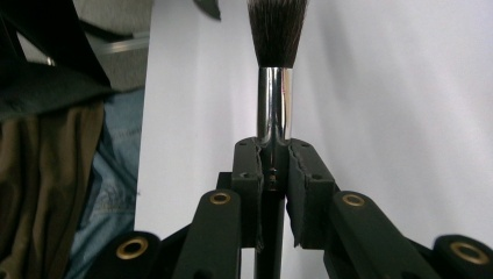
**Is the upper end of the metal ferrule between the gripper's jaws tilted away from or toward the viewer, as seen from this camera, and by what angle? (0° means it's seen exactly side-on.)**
toward by 1 degree

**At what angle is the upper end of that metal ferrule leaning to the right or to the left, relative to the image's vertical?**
right by 2 degrees

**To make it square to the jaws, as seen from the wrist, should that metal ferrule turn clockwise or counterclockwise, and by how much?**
turn it CCW by 1 degree

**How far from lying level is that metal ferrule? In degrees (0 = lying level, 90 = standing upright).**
29 degrees

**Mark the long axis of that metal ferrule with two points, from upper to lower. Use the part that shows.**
<276, 67> and <272, 189>

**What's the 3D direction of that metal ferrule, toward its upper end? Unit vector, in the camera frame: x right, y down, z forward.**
[0.03, -1.00, -0.06]

